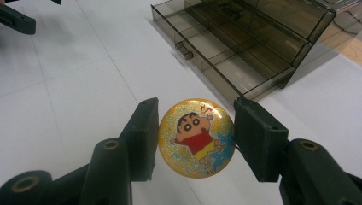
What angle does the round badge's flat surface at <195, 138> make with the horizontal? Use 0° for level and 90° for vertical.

24 degrees

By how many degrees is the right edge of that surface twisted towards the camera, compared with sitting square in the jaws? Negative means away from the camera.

2

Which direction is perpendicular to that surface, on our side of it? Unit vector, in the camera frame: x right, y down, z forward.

[-0.03, -0.18, -0.98]

